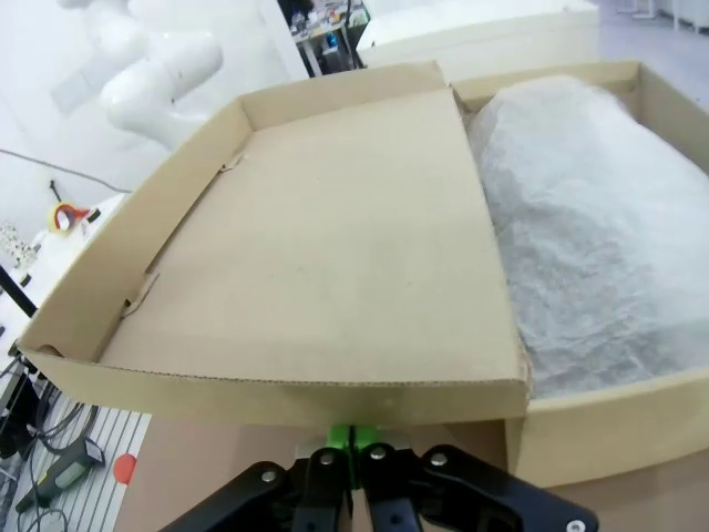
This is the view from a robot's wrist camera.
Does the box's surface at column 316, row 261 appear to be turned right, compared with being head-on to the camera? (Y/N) N
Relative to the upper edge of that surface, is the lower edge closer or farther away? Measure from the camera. closer
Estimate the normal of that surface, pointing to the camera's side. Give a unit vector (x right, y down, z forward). [-0.22, -0.75, -0.63]
